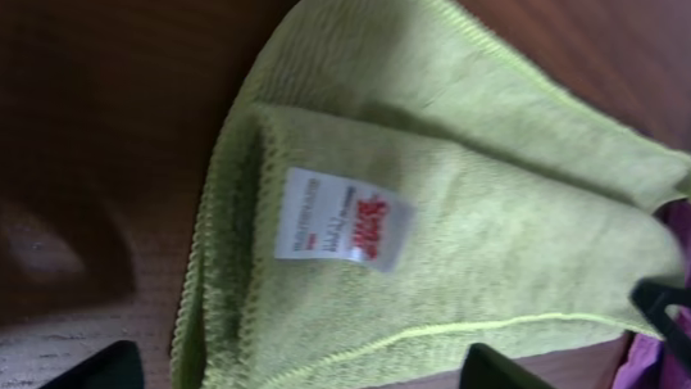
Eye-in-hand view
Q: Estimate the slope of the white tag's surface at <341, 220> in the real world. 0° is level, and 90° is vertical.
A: 11 degrees
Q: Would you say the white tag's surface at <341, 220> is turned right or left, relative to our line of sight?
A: right
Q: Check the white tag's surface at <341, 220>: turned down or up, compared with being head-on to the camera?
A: down
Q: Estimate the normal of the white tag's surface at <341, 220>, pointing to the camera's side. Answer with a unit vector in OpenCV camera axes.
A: [0.75, 0.21, -0.63]
